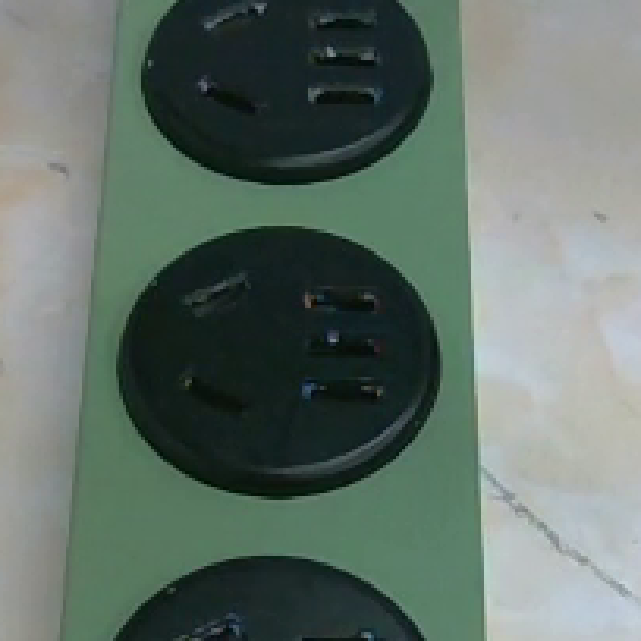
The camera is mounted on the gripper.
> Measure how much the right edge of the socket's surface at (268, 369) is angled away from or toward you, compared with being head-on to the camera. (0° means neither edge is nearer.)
0°
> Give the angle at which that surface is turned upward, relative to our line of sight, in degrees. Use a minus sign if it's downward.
37
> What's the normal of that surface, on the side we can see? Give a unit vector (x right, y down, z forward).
x=0.03, y=-0.63, z=-0.78
